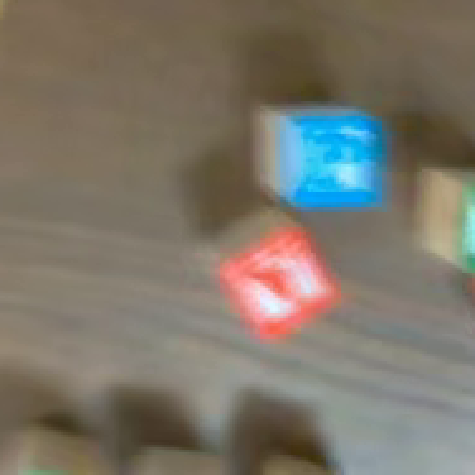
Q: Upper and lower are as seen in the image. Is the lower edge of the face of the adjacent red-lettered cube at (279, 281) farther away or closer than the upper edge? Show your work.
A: Normal (right, down, forward): (0.22, 0.30, -0.93)
Result: Farther away
